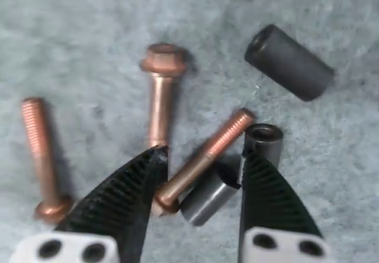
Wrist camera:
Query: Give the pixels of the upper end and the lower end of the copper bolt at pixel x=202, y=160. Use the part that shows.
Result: x=250, y=111 and x=152, y=211
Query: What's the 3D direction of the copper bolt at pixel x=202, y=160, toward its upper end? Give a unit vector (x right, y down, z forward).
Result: (0.64, -0.69, -0.34)
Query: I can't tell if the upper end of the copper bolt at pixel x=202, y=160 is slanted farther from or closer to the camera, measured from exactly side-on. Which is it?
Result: closer
